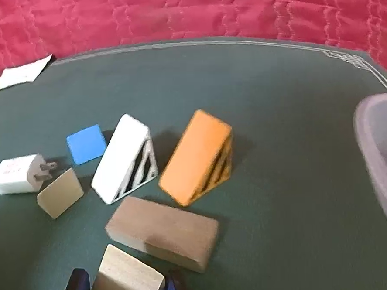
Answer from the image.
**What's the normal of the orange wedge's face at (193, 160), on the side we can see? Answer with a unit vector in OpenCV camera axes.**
(-0.56, -0.22, -0.80)

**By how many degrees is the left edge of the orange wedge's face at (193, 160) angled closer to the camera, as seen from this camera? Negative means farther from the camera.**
-35

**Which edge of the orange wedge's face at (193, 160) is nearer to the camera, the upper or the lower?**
Lower.

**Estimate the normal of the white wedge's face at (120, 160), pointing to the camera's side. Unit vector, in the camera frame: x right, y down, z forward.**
(-0.52, -0.22, -0.83)

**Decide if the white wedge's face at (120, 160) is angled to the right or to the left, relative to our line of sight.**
Left.

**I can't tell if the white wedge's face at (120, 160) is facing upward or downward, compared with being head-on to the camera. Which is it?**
Up.

